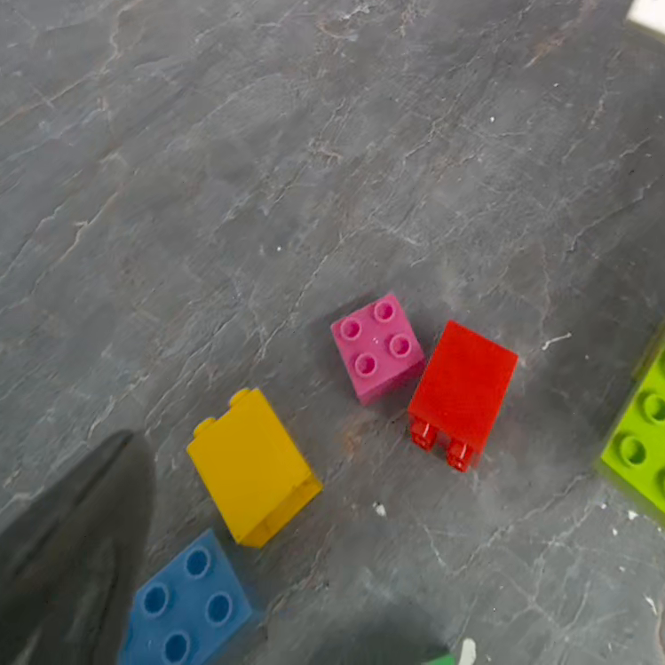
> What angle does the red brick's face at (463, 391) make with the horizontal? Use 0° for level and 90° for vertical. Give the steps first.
Normal (right, down, forward): [-0.14, -0.32, -0.94]
Up: [-0.14, -0.32, -0.94]
Result: 0°
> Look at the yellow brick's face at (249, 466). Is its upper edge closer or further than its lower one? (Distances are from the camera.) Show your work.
Normal (right, down, forward): [-0.14, -0.33, -0.93]
Result: further
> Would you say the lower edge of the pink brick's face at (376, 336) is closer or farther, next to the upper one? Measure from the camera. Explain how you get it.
Normal (right, down, forward): [-0.16, -0.34, -0.93]
Result: closer
